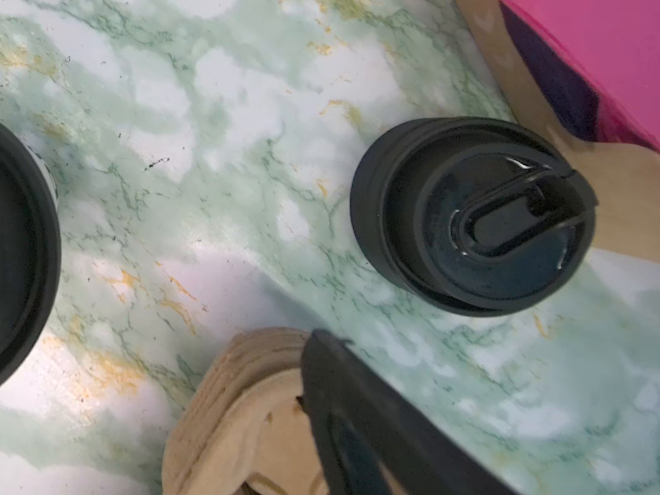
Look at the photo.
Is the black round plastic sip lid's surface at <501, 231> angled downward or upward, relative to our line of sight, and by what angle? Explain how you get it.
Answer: Normal (right, down, forward): [0.30, 0.28, -0.91]
Result: 15° down
